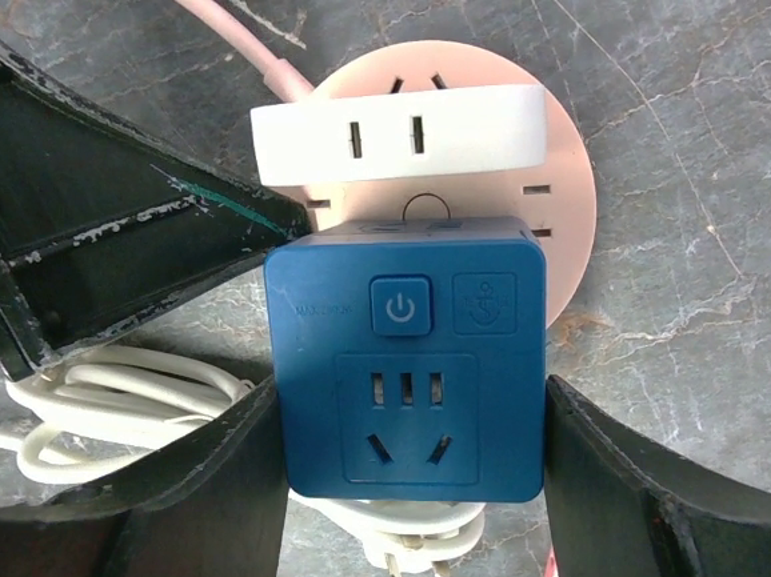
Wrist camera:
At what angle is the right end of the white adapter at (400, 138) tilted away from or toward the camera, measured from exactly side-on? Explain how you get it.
Ends: right (545, 123); left (255, 153)
Axis, left to right (right, down, forward): (0.99, -0.10, -0.08)
Result: toward the camera by 2 deg
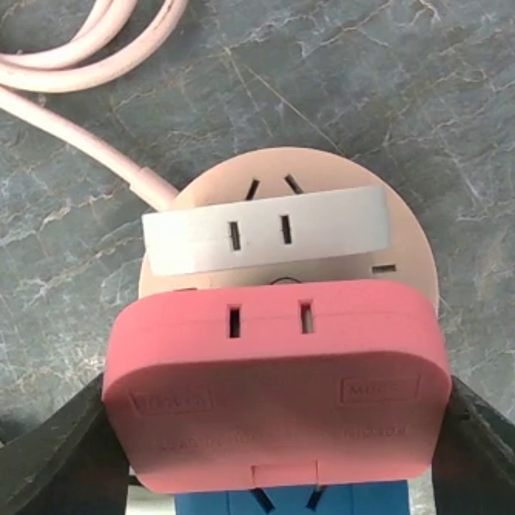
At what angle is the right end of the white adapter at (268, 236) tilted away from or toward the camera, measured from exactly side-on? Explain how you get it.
Ends: right (389, 221); left (146, 250)
Axis, left to right (right, down, forward): (0.99, -0.12, 0.07)
Result: away from the camera by 5 deg
